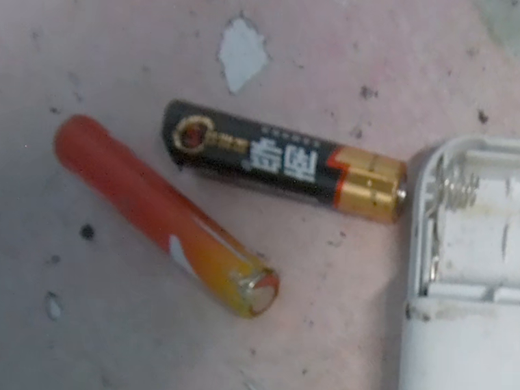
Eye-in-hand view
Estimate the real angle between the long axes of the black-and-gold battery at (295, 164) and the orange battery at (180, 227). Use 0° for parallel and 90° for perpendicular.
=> 25 deg
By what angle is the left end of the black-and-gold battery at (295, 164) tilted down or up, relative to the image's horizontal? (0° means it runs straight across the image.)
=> Up by 16 deg
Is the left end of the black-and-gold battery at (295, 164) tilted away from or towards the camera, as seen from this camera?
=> Away from the camera
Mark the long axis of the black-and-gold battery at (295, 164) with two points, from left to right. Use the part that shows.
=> (162, 126) and (405, 196)
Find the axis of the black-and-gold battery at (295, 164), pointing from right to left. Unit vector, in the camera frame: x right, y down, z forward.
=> (-0.88, -0.16, 0.44)
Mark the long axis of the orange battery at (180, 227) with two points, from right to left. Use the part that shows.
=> (269, 306) and (62, 123)
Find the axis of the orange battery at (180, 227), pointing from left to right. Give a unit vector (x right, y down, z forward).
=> (0.66, 0.52, -0.53)
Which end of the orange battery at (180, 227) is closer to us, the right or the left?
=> The right end
